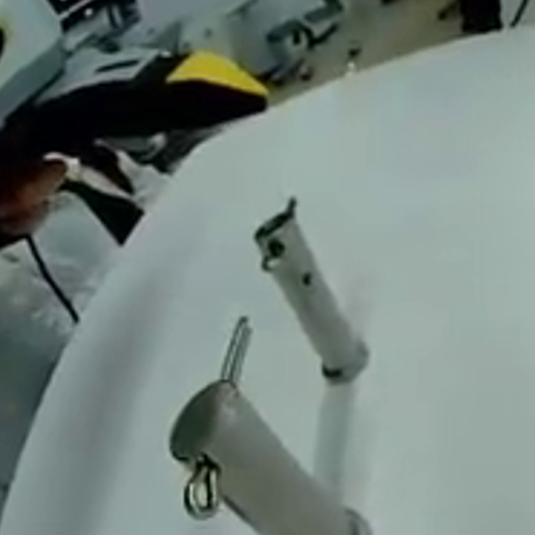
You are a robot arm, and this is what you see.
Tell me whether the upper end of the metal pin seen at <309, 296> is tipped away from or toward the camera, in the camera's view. toward the camera
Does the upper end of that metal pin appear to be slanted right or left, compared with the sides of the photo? left
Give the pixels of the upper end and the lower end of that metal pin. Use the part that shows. <266, 216> and <355, 375>
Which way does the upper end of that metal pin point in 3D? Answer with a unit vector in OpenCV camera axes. x=-0.49, y=-0.75, z=-0.45
